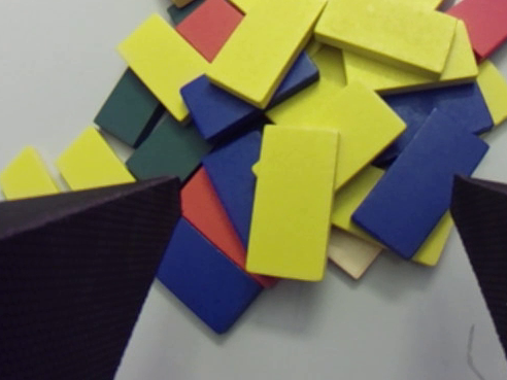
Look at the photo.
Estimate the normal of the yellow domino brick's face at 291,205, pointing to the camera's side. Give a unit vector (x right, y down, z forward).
[-0.24, -0.11, -0.96]
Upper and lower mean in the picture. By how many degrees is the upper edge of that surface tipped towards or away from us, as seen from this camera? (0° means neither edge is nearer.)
Away from us by 4°
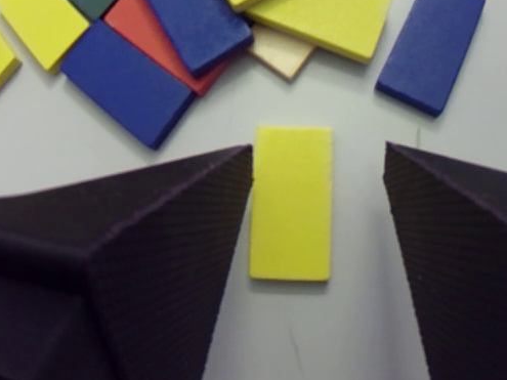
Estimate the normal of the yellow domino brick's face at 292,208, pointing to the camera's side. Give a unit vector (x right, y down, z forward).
[-0.11, -0.09, -0.99]
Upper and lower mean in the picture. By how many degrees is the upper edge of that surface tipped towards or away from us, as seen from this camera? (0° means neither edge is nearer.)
Away from us by 3°
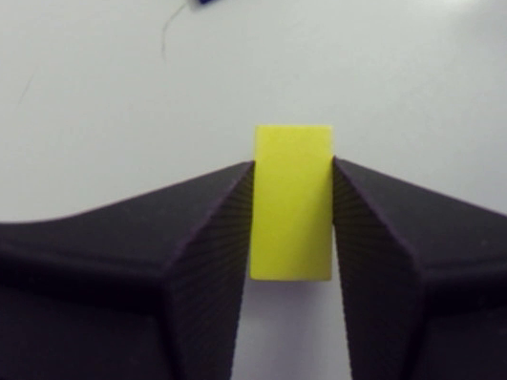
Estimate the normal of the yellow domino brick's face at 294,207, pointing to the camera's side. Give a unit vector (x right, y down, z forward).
[-0.07, 0.02, -1.00]
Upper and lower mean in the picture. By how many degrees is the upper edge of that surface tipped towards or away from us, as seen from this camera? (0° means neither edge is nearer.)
Towards us by 3°
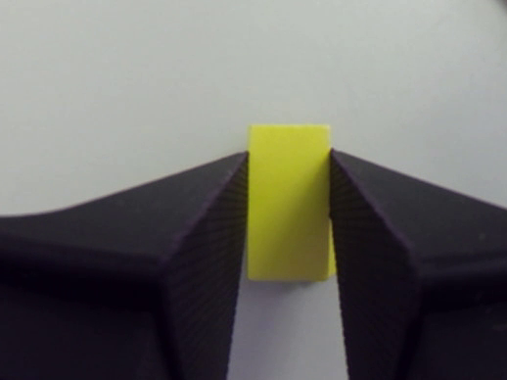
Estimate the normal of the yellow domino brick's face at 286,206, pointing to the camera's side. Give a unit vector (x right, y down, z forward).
[-0.05, 0.16, -0.99]
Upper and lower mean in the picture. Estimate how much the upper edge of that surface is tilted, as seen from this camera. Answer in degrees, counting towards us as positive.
11
